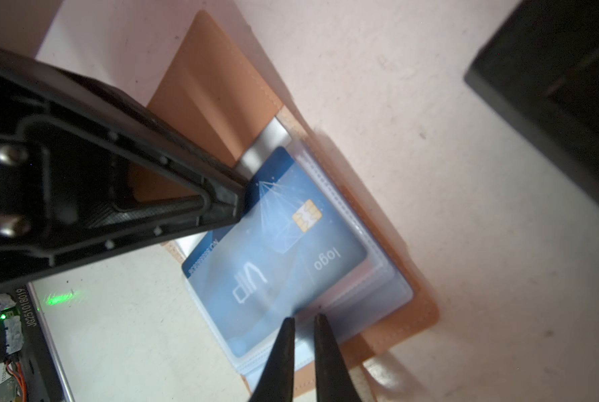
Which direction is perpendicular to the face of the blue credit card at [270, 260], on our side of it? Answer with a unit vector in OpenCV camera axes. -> (-0.38, 0.10, -0.92)
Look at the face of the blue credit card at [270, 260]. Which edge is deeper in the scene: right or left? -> the left edge
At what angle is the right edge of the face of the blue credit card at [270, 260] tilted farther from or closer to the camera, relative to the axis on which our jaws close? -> closer to the camera by 21°
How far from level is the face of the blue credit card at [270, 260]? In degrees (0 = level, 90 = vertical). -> 3°
